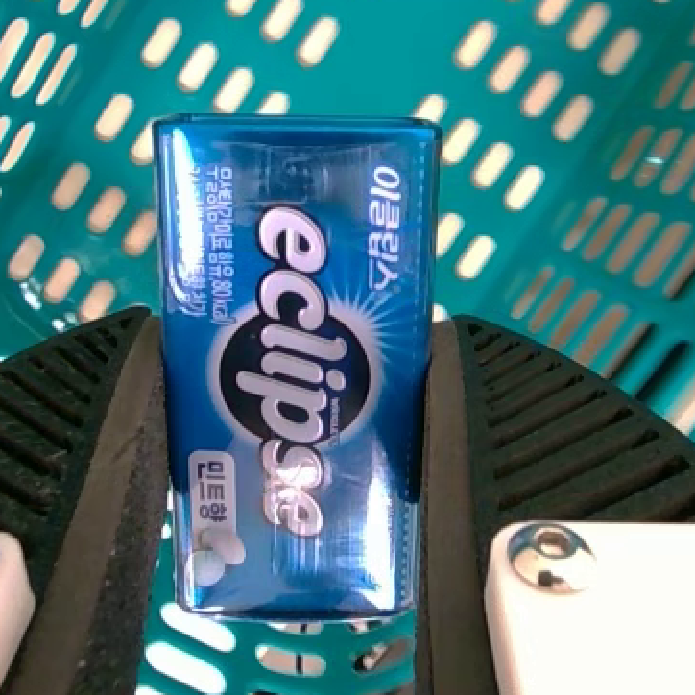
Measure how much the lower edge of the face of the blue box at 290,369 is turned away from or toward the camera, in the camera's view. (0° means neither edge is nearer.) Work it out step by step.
Normal (right, down, forward): x=0.01, y=0.31, z=-0.95
Result: Away by 20 degrees.
